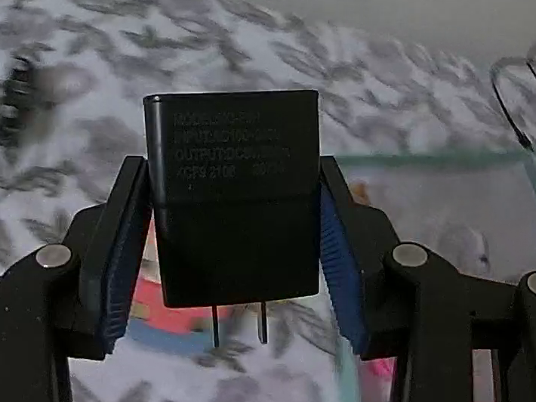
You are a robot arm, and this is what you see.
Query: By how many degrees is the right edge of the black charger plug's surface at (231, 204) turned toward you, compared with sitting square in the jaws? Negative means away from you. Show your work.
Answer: Normal (right, down, forward): [0.17, 0.22, -0.96]
Line between the fingertips: [0.99, -0.01, 0.10]
Result: -4
